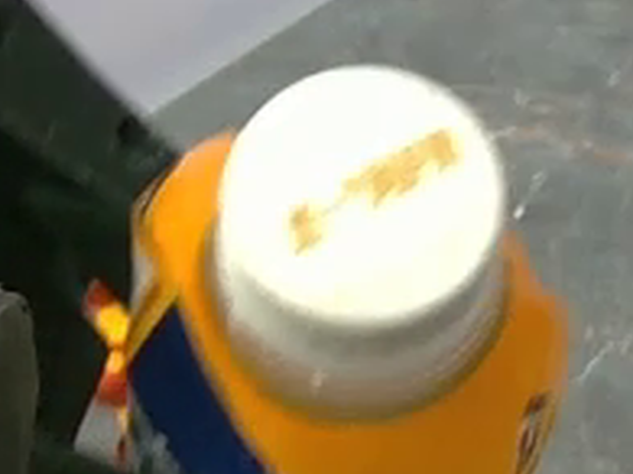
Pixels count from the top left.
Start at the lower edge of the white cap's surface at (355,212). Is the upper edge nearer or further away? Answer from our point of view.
Further away.

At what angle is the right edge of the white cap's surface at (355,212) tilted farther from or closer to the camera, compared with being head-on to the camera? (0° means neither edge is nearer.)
Closer to the camera by 4°.

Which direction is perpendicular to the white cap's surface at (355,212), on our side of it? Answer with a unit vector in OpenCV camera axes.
(-0.09, -0.36, -0.93)

